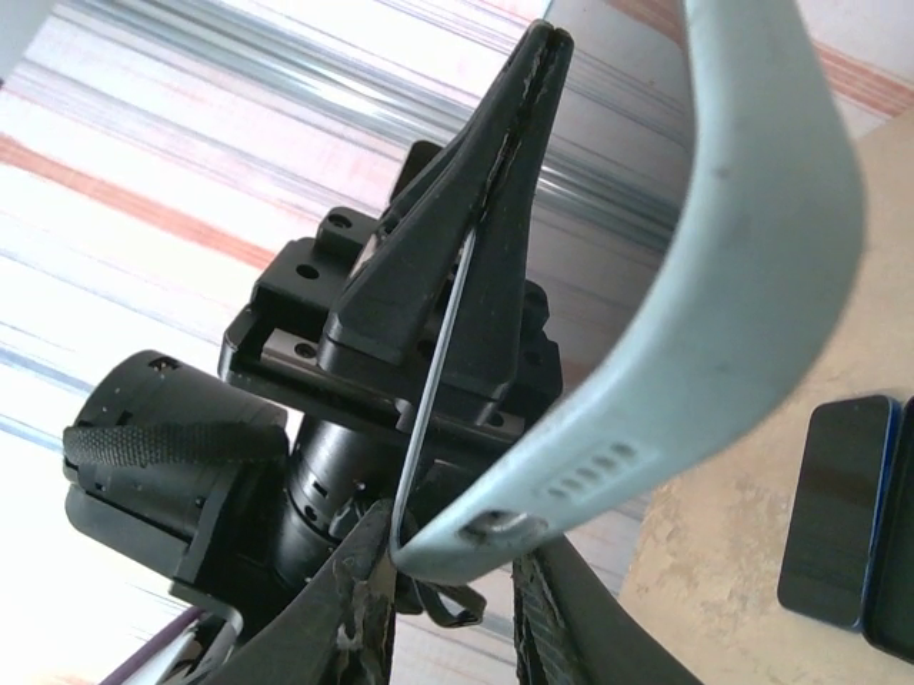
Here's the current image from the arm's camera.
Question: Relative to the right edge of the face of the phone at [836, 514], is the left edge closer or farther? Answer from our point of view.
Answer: Farther

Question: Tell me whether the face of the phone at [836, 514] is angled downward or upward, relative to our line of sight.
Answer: Up

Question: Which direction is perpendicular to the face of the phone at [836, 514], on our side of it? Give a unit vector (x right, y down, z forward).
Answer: (-0.93, -0.36, -0.03)

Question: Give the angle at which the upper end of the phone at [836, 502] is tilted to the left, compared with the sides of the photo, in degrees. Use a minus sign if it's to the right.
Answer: -10

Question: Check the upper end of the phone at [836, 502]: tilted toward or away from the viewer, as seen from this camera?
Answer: Away

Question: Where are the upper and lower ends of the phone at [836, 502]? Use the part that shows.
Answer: [857, 391] and [815, 619]

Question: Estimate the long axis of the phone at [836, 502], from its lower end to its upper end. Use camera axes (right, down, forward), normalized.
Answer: (0.34, -0.91, 0.23)

